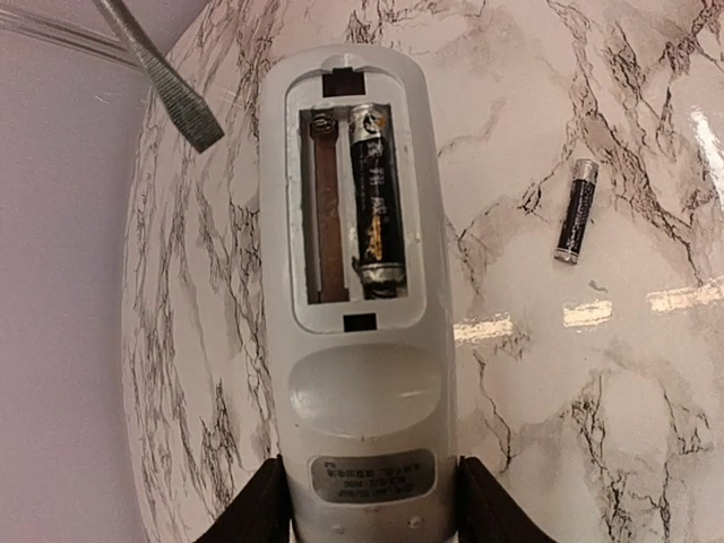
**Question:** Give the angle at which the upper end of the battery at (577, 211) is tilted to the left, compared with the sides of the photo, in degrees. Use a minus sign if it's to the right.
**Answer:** -13

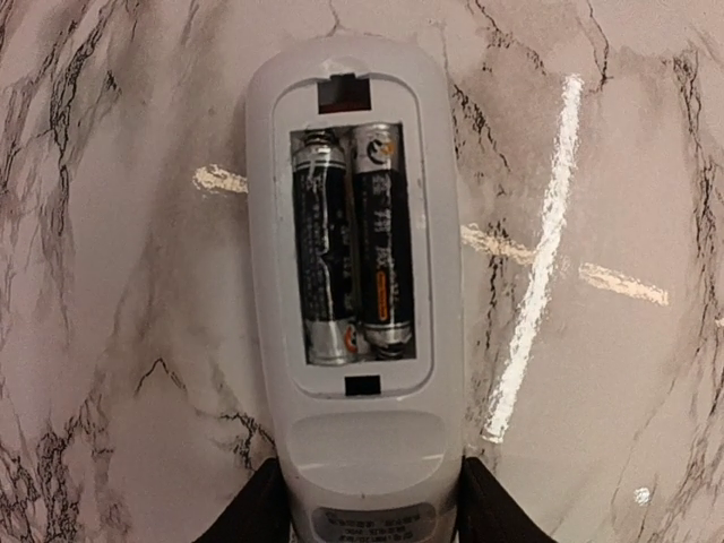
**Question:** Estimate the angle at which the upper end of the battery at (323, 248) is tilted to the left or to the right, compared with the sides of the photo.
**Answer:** left by 2 deg

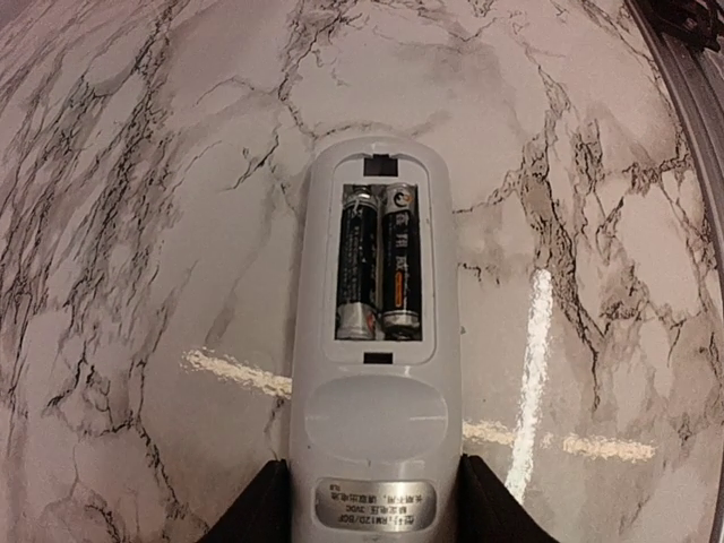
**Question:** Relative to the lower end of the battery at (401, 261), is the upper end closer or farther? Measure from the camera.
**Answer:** farther

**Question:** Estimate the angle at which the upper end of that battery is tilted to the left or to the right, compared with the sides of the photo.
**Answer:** left by 2 deg

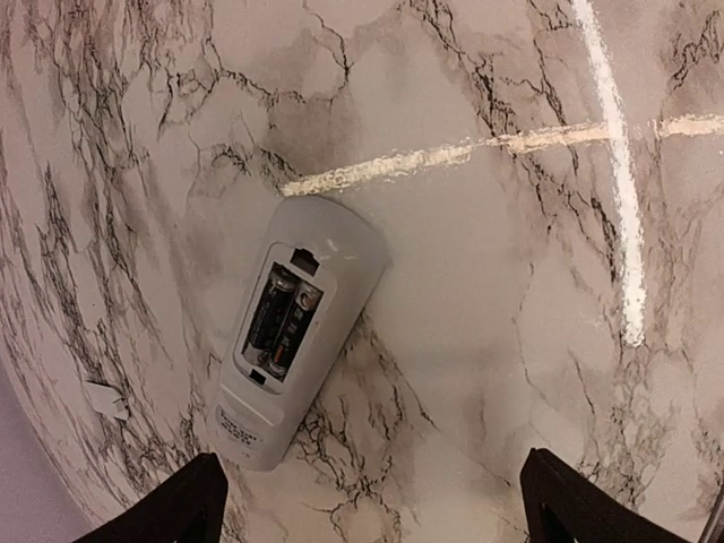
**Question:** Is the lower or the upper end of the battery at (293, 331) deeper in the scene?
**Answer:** lower

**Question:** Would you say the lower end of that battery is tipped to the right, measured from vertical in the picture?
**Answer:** no

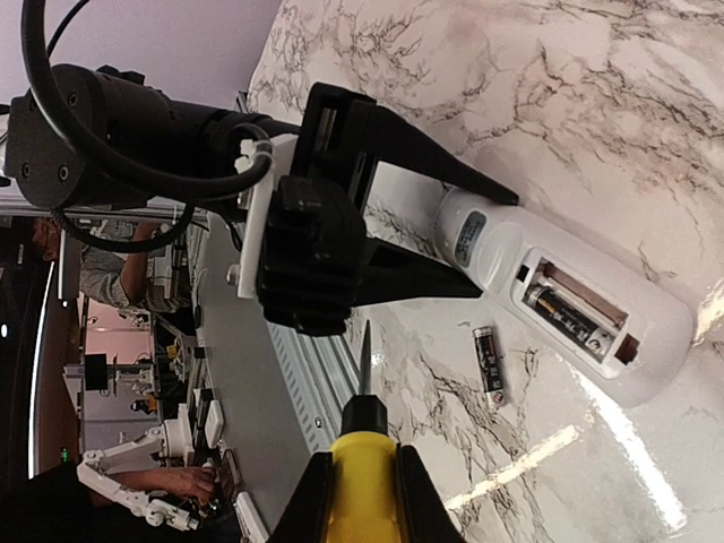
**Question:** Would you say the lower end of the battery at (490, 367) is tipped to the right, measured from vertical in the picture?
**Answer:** yes

